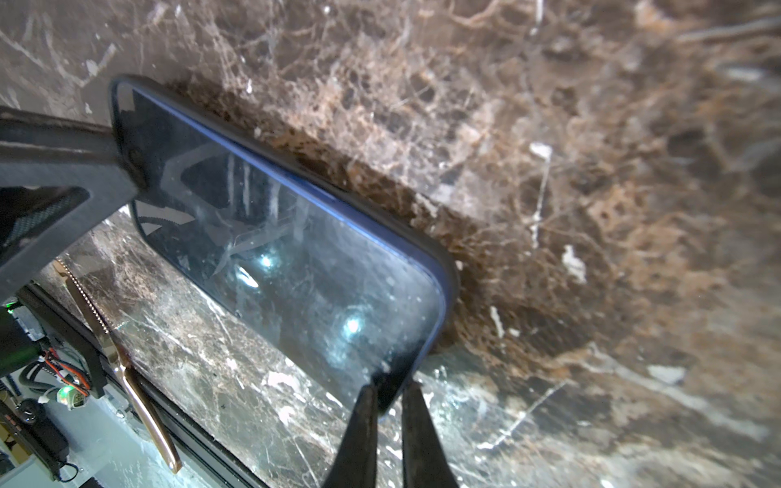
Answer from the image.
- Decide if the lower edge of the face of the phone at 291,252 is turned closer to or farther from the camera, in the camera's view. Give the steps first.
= Normal (right, down, forward): [-0.43, 0.37, -0.82]
Result: farther from the camera
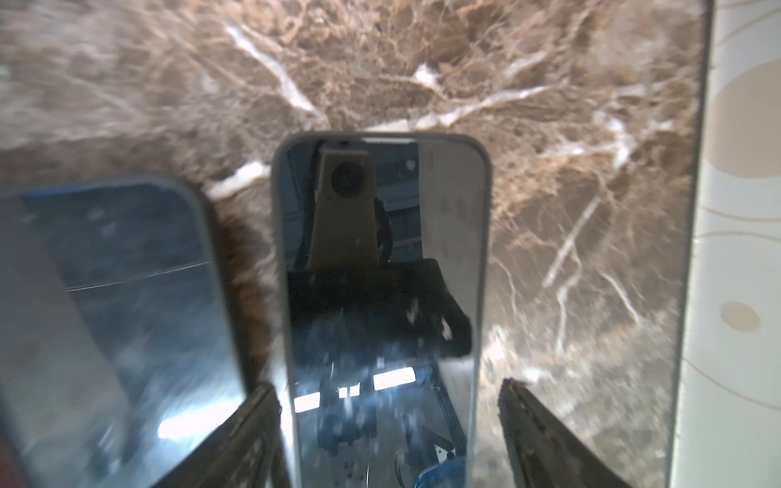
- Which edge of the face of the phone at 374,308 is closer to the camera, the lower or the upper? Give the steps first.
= Normal (right, down, forward): [0.18, 0.19, -0.96]
Result: the upper edge
